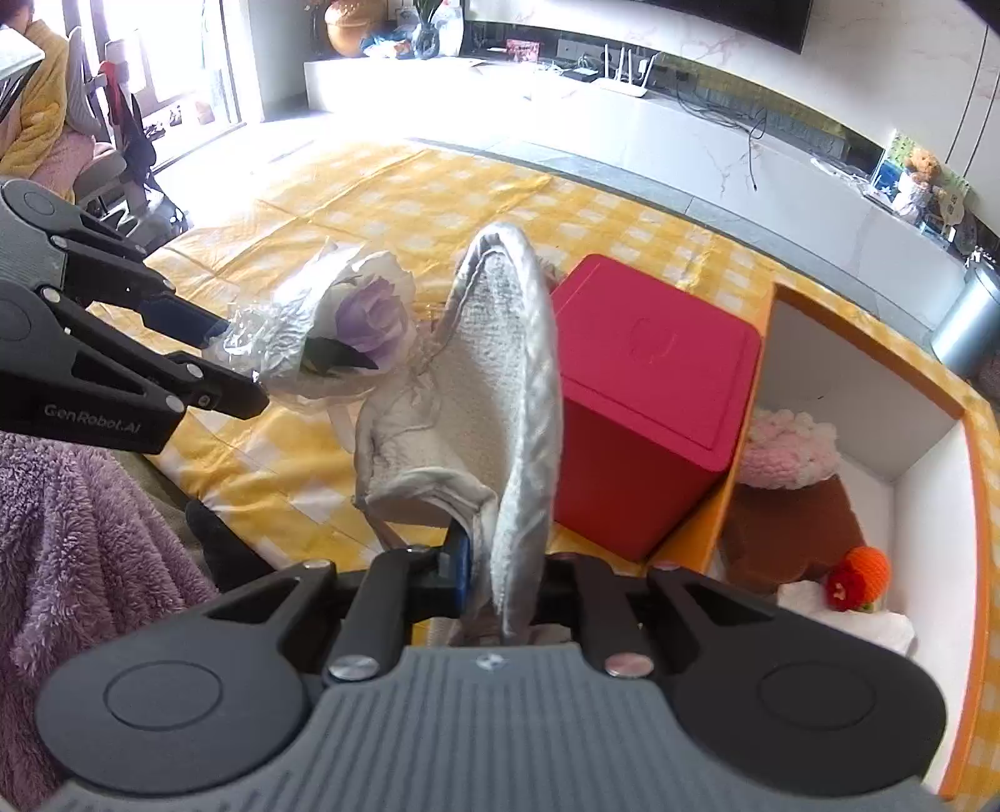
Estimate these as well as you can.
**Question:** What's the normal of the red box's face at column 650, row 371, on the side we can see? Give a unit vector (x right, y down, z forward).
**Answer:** x=0.05, y=-0.60, z=-0.80

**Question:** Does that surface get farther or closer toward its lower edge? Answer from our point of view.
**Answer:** closer

